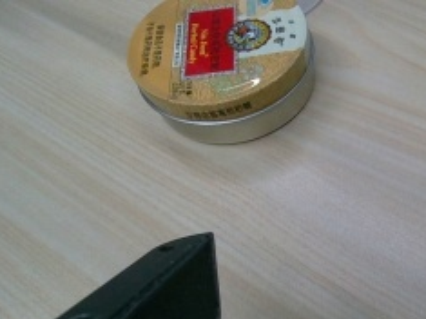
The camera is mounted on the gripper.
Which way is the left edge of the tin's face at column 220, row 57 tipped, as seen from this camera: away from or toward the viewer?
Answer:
away from the viewer
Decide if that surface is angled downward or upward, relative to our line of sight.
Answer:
upward
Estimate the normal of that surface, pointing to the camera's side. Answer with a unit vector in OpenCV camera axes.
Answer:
[-0.34, -0.57, -0.75]
